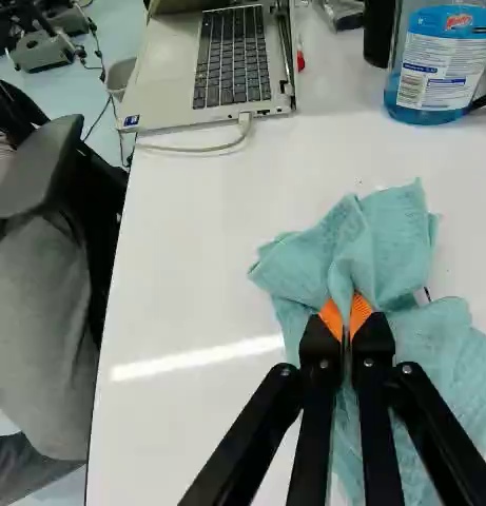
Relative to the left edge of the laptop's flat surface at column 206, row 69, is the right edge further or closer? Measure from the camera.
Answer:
Closer.
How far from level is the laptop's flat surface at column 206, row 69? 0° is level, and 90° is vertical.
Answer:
1°.
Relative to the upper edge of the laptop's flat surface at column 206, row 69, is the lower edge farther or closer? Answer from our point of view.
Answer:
Closer.
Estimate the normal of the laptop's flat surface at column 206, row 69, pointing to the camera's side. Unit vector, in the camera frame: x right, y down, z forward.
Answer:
x=-0.31, y=-0.45, z=-0.84
